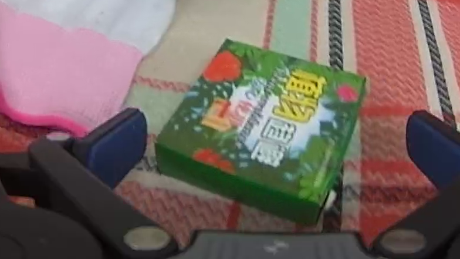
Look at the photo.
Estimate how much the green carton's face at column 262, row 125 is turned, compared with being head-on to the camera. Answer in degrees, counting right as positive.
0
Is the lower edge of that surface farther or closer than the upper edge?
Closer.
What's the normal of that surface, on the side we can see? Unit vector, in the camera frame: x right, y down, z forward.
[-0.05, -0.58, -0.81]
